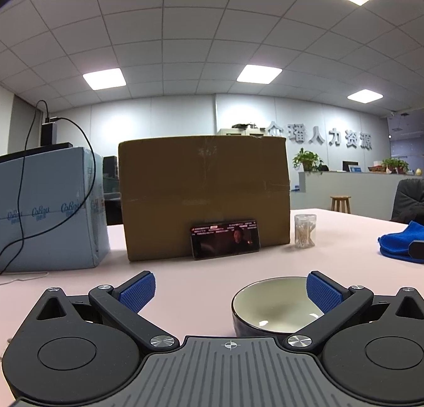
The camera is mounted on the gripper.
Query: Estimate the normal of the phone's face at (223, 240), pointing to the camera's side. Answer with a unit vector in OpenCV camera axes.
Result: [0.20, -0.17, -0.97]
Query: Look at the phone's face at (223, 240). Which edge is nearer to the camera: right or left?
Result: Left
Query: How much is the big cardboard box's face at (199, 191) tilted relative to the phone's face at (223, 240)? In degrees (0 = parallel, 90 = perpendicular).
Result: 13°
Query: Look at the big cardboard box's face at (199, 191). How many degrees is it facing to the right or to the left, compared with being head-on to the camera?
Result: 7° right
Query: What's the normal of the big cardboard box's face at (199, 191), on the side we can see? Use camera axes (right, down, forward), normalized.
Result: [0.17, 0.04, -0.98]
